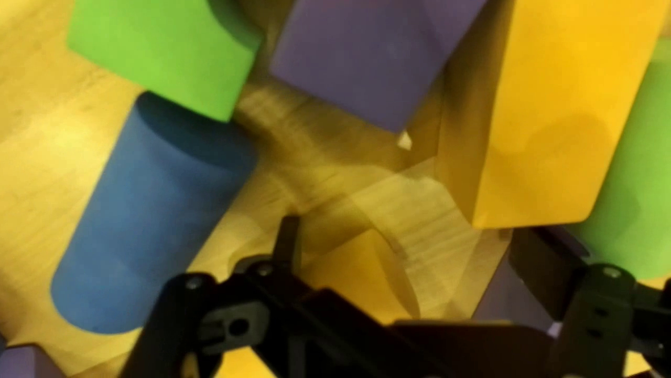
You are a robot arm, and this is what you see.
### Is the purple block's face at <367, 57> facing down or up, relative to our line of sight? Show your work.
Normal (right, down, forward): (0.02, 0.55, -0.84)
Result: down

